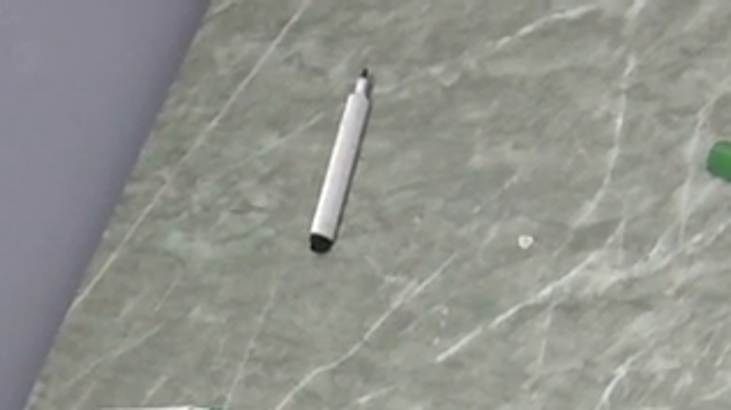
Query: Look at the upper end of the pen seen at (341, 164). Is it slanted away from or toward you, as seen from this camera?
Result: Away from me.
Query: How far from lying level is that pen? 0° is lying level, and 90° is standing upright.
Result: 4 deg.
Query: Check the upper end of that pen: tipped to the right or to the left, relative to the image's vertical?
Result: To the right.
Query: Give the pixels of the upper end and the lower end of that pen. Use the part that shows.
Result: (367, 70) and (318, 252)
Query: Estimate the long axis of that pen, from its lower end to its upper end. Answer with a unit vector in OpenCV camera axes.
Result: x=0.19, y=-0.82, z=0.54
